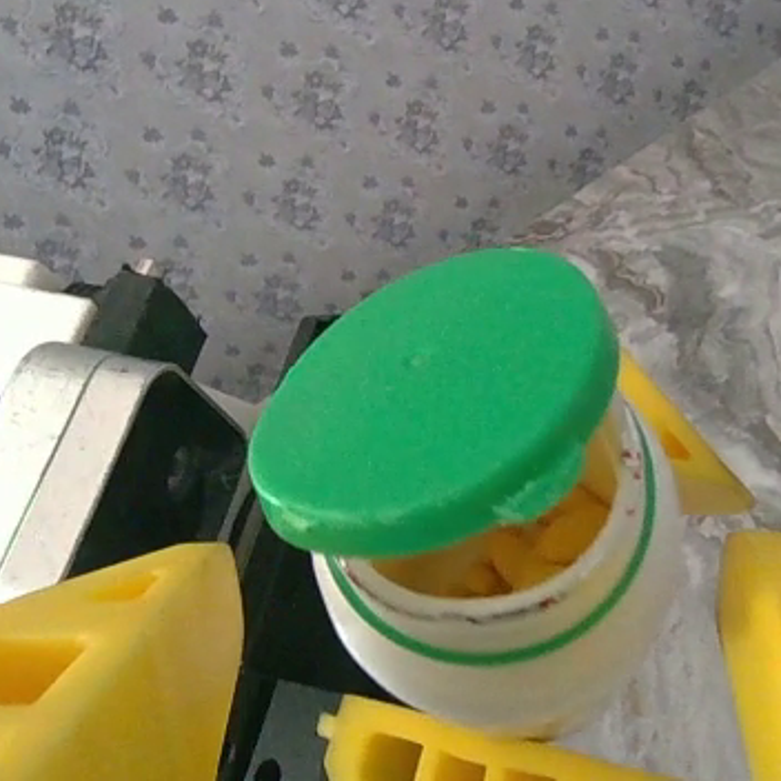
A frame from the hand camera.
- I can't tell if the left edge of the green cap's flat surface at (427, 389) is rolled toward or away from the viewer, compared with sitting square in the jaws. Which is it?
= Away from the viewer
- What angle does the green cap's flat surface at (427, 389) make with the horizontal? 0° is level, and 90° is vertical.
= 2 degrees
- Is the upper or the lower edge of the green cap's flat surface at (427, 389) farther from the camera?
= The upper edge
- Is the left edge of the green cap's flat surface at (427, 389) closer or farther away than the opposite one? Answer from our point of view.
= Farther away
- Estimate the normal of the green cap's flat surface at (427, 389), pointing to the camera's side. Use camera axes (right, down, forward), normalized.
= x=-0.44, y=-0.63, z=-0.64
